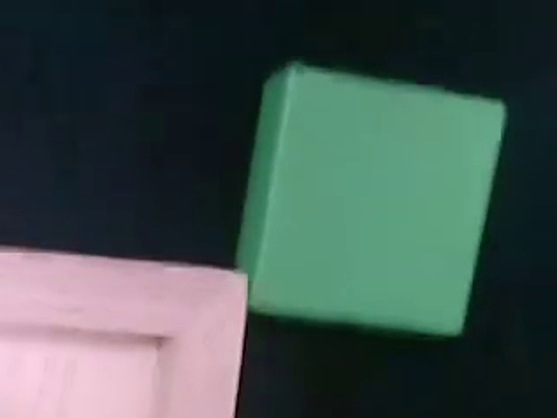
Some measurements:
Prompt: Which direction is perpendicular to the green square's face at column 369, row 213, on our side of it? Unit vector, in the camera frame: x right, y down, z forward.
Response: [0.44, -0.02, -0.90]

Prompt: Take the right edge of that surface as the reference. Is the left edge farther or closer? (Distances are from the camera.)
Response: Closer

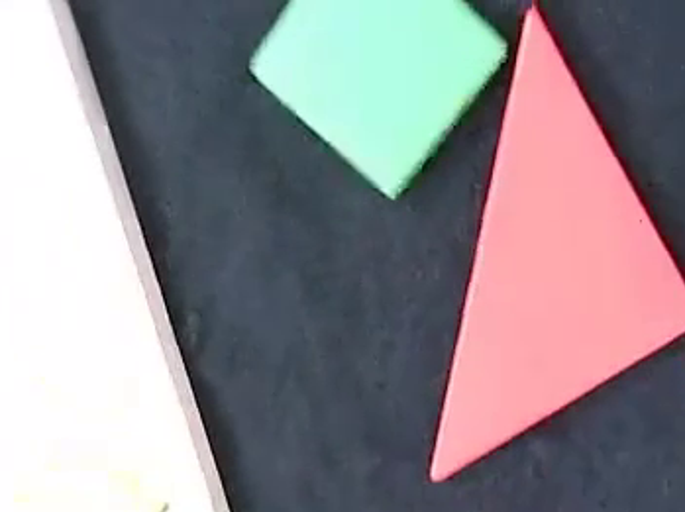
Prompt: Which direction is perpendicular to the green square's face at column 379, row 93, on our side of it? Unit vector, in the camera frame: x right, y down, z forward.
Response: [-0.18, 0.15, -0.97]

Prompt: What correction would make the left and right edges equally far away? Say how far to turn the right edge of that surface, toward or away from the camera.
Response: Turn it away from the camera by 8°

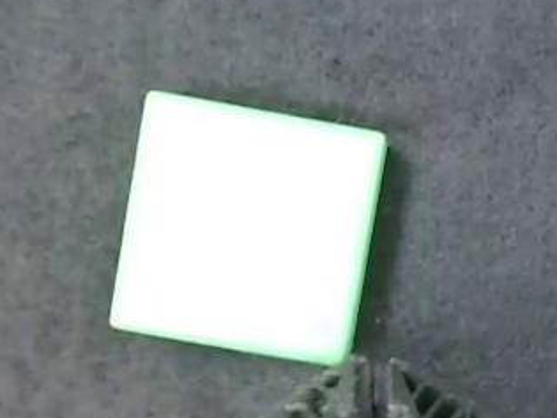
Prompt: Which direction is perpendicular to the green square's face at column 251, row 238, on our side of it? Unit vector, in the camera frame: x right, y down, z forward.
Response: [-0.18, -0.05, -0.98]

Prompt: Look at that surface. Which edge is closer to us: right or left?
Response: Right

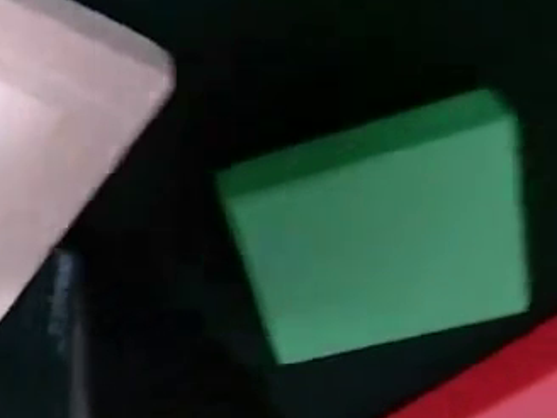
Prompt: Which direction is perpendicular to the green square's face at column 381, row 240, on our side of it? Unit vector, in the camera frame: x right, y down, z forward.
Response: [0.19, 0.61, -0.77]

